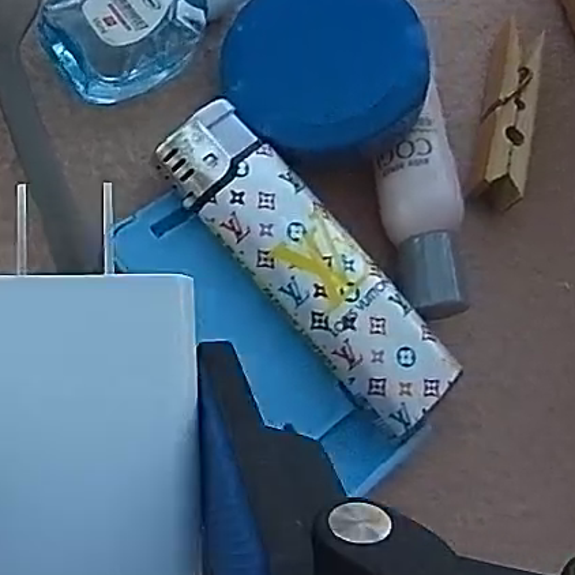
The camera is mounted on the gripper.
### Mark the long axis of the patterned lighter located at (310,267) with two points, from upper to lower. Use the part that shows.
(187,121) and (429,414)

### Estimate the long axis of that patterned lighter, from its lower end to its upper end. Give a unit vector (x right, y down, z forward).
x=-0.64, y=-0.77, z=0.02

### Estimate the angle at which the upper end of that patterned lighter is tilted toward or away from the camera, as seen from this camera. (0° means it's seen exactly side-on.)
1 deg away.

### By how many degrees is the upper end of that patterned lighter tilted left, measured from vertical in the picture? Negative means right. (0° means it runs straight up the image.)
39

